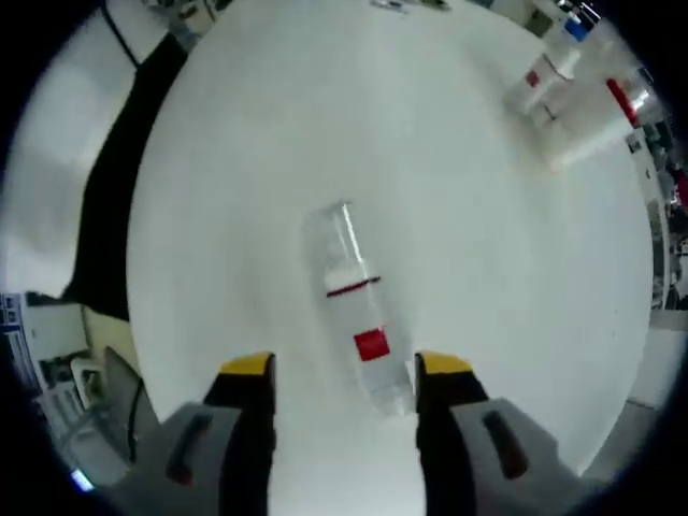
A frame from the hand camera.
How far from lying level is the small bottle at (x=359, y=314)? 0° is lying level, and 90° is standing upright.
0°

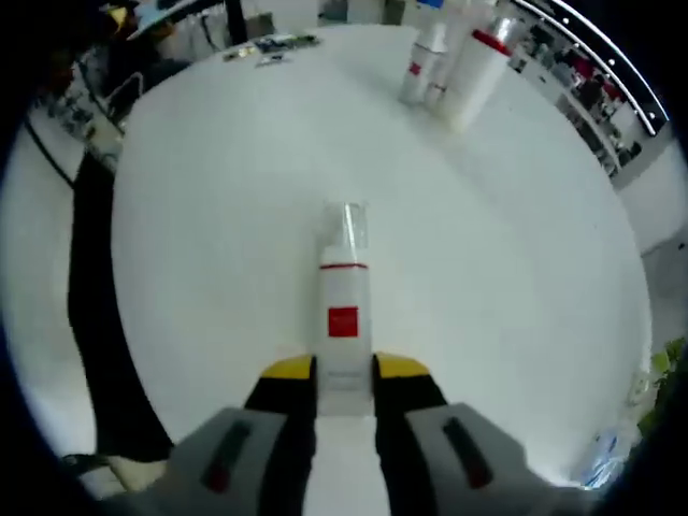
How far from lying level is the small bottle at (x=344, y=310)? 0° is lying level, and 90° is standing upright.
3°

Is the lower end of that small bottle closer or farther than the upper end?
Closer

